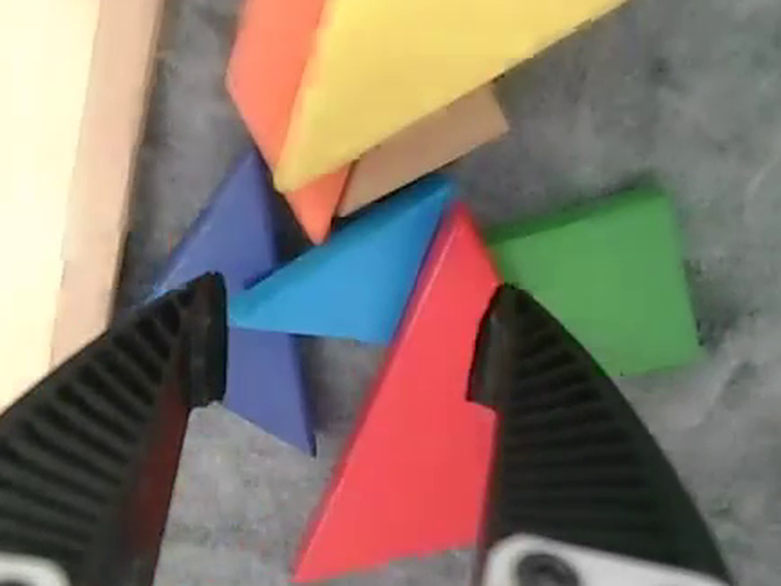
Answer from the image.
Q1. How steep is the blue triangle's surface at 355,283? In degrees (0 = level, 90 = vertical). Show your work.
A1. Normal (right, down, forward): (0.33, 0.38, -0.86)
Up: (0.11, 0.46, -0.88)
Result: 13 deg

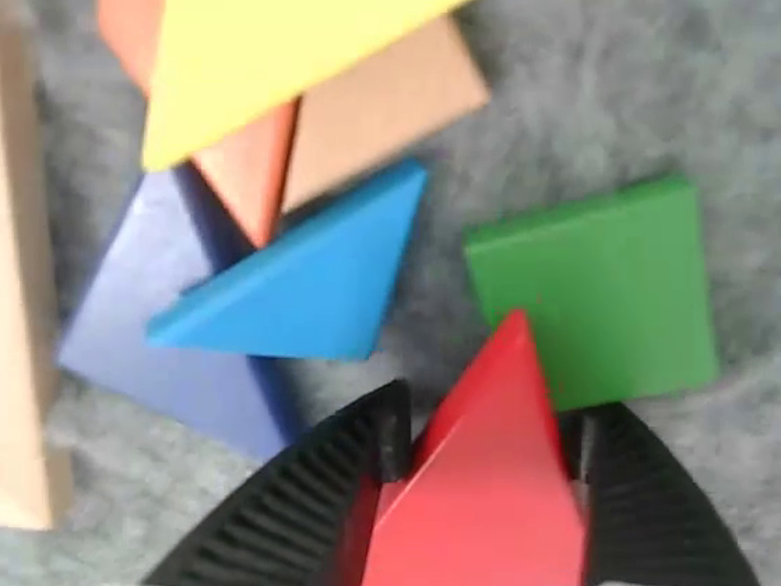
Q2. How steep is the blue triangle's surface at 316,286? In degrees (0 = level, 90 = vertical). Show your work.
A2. Normal (right, down, forward): (0.10, 0.41, -0.91)
Up: (-0.14, 0.47, -0.87)
Result: 14 deg

